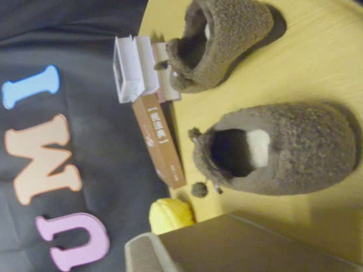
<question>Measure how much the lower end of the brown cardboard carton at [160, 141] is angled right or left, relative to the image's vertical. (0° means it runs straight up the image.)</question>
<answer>20 degrees right.</answer>
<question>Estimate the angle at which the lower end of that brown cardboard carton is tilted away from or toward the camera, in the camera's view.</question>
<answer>7 degrees away.</answer>
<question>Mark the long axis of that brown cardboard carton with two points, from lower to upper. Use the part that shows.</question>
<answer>[176, 188] and [143, 95]</answer>
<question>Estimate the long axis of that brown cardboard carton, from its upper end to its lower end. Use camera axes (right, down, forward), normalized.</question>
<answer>x=0.26, y=0.96, z=0.12</answer>
